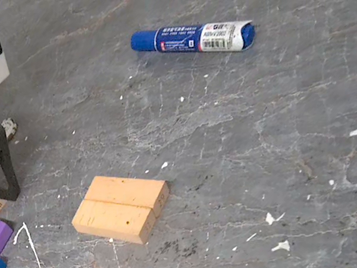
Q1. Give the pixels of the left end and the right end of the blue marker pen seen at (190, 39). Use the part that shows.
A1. (130, 42) and (255, 34)

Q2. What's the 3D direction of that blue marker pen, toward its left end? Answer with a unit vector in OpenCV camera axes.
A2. (-0.82, -0.13, 0.55)

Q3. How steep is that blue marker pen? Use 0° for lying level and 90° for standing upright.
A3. 1°.

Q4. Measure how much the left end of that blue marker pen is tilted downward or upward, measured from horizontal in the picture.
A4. Down by 4°.

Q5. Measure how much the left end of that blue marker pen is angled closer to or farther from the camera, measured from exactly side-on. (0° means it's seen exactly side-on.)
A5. Farther by 34°.

